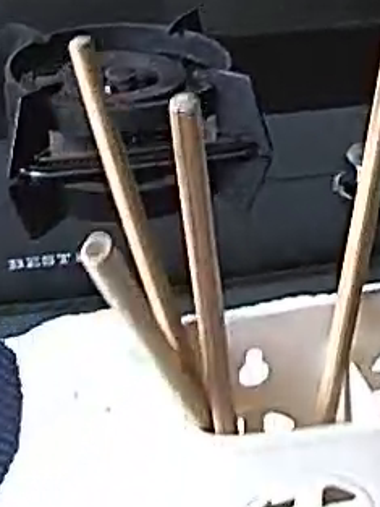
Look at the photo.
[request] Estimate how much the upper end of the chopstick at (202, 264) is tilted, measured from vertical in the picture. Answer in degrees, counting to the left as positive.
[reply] 6
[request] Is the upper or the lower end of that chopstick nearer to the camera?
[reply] Upper
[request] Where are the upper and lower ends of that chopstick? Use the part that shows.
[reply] (185, 92) and (223, 435)
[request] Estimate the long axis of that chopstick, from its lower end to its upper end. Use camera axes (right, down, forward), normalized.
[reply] [-0.08, -0.75, -0.65]
